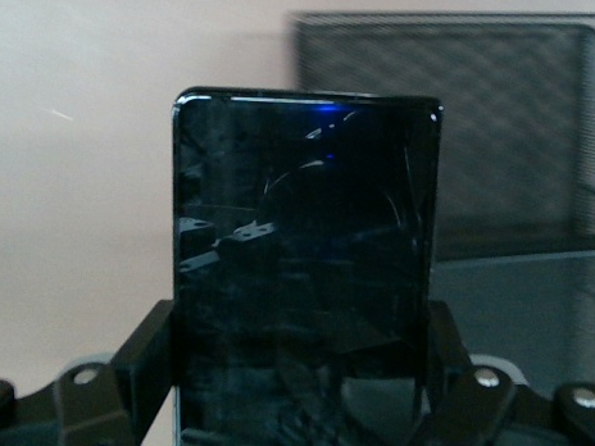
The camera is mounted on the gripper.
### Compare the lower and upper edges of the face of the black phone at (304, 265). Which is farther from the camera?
Lower

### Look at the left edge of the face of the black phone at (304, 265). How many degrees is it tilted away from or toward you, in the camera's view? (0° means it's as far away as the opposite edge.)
4 degrees away

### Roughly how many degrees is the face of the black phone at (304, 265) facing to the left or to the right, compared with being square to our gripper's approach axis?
1 degree left

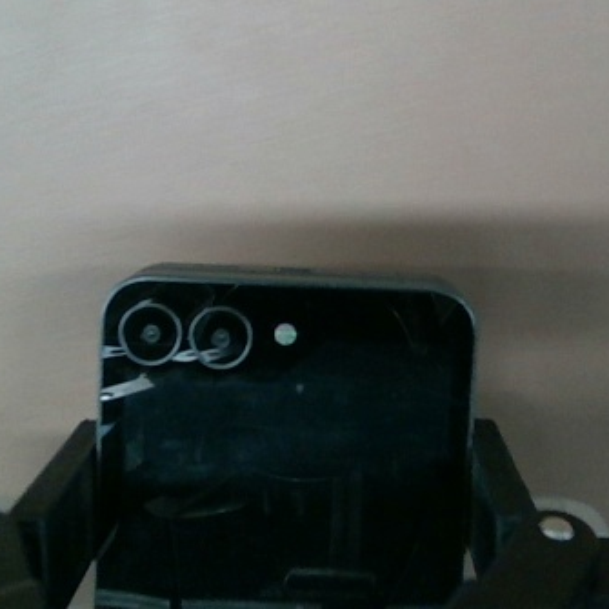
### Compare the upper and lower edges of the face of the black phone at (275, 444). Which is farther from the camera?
Lower

